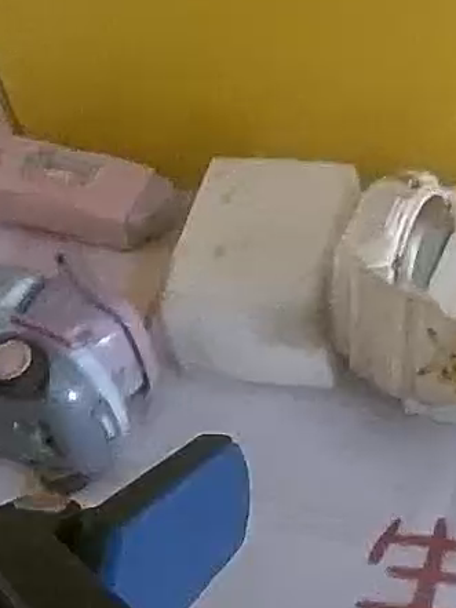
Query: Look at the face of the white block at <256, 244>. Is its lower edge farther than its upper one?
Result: No.
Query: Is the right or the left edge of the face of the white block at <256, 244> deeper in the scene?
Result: The left edge.
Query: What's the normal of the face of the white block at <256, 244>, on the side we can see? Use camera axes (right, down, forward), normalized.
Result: (-0.28, -0.61, -0.74)
